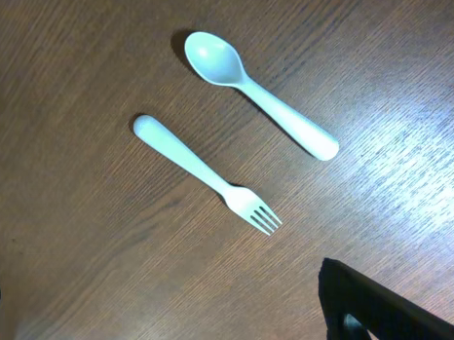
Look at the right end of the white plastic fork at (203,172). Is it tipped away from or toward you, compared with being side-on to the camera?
away
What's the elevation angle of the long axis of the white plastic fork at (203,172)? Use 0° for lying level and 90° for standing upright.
1 deg
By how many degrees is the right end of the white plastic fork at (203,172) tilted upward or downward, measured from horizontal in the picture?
down by 37 deg
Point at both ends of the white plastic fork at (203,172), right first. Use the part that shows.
(277,227) and (135,120)
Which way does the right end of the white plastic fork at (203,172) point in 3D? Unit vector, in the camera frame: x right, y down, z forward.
(0.75, 0.59, 0.29)
